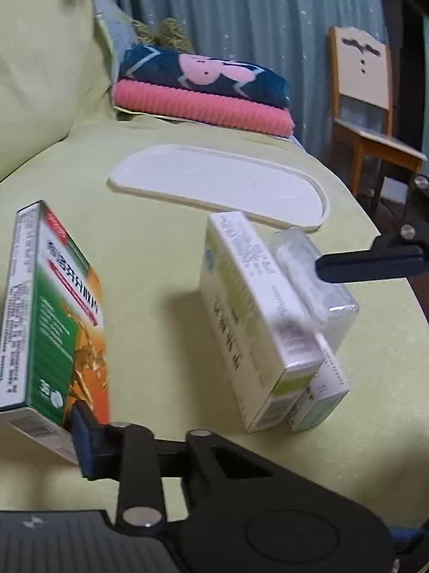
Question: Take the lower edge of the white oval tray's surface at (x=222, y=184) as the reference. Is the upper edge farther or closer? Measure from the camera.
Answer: Farther

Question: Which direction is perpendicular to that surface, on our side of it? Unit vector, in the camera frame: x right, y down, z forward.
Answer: x=0.16, y=-0.81, z=-0.57

